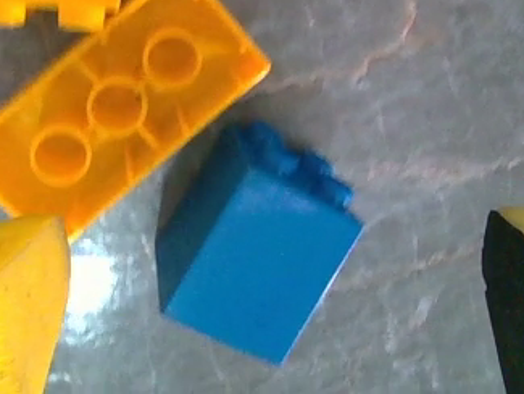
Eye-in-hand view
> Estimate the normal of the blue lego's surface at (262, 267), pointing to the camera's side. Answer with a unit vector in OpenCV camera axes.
x=0.19, y=0.46, z=-0.87
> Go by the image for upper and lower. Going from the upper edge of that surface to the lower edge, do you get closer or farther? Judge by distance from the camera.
farther
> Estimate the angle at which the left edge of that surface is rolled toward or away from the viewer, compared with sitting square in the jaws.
12 degrees toward
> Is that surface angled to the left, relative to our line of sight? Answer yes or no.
no
